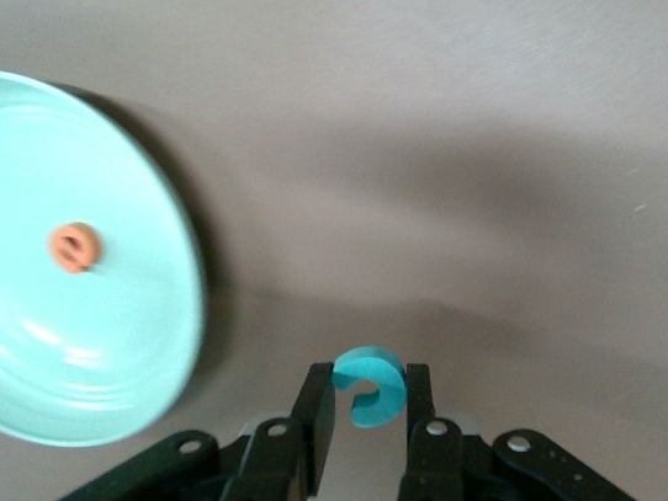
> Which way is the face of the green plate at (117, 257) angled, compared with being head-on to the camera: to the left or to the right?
To the left
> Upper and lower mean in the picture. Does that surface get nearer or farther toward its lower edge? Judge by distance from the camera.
Farther
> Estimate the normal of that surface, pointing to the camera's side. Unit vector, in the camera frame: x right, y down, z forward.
(-0.32, 0.29, -0.90)
